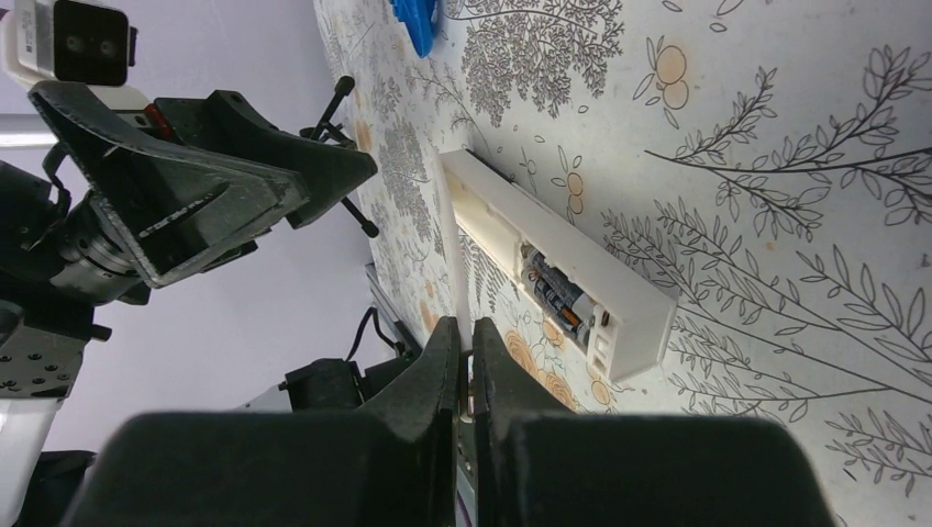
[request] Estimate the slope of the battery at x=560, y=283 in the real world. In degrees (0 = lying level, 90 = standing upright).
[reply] 1 degree
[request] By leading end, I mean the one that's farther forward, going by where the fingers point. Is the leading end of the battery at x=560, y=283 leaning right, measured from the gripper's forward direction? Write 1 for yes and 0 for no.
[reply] 0
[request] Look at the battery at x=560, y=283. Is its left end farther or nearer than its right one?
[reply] Farther
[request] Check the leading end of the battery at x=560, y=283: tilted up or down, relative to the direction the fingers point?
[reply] Down
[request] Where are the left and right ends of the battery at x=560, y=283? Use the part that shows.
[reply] x=524, y=248 and x=598, y=320
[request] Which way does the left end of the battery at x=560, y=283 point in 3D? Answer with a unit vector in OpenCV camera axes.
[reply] [-0.41, -0.51, 0.75]
